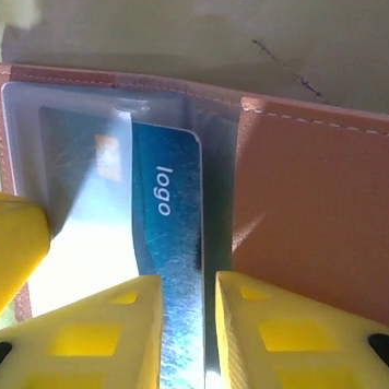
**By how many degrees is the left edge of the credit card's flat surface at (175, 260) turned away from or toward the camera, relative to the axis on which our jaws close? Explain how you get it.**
Normal (right, down, forward): x=-0.47, y=0.36, z=-0.80
Line between the fingertips: x=1.00, y=-0.03, z=0.01
Result: 30° away

